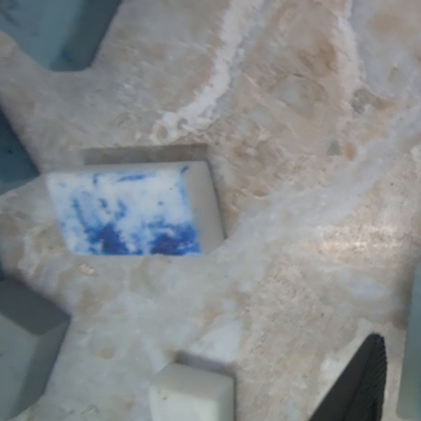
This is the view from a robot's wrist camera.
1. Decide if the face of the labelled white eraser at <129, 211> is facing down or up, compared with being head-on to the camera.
Down.
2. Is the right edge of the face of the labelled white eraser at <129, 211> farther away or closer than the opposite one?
Closer.
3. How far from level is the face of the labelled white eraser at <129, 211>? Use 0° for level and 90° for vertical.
1°.
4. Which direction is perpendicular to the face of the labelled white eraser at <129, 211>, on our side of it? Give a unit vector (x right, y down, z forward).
[-0.65, 0.34, -0.68]
